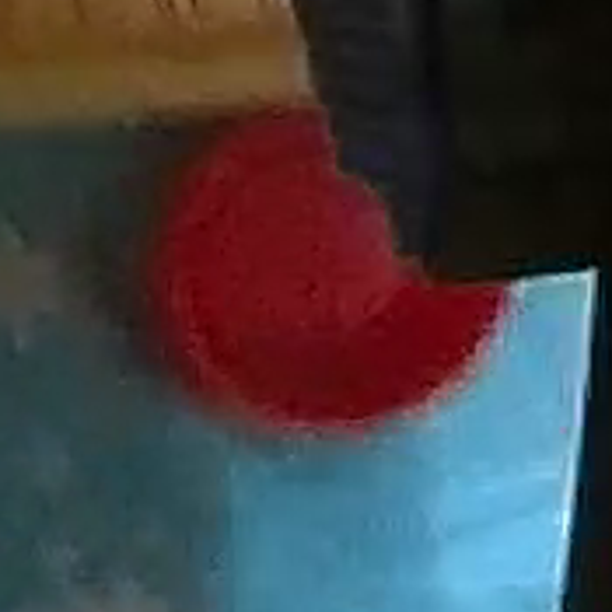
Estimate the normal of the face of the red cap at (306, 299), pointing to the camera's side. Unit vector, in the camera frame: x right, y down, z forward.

(0.30, -0.04, -0.95)

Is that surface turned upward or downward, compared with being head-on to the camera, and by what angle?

3 deg upward

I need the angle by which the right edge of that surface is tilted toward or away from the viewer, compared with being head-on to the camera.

18 deg away from the viewer

